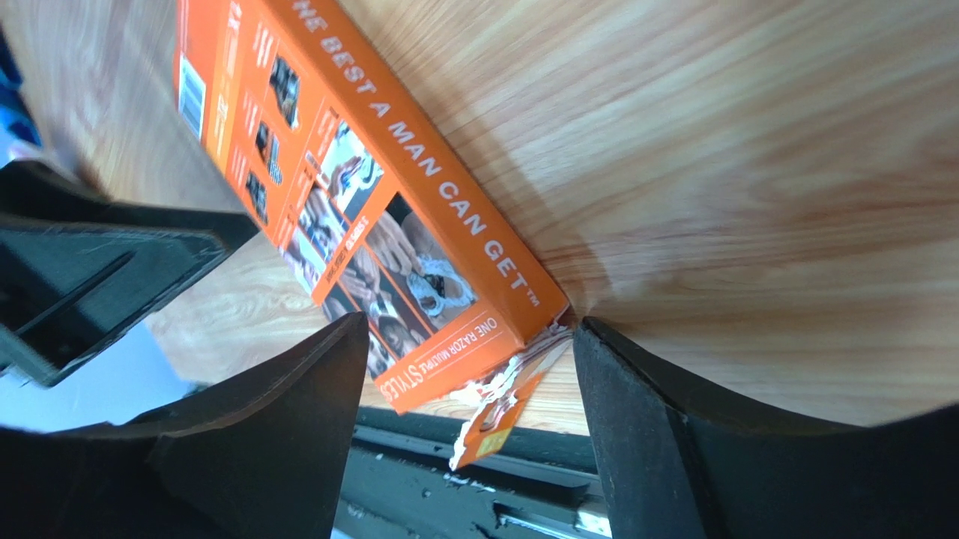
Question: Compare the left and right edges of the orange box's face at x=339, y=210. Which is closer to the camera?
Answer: The right edge

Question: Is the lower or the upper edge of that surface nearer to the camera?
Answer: The upper edge

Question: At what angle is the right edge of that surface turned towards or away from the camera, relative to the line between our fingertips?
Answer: Towards the camera by 38°

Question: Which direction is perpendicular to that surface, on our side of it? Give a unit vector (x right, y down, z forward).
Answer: x=-0.61, y=0.40, z=-0.68

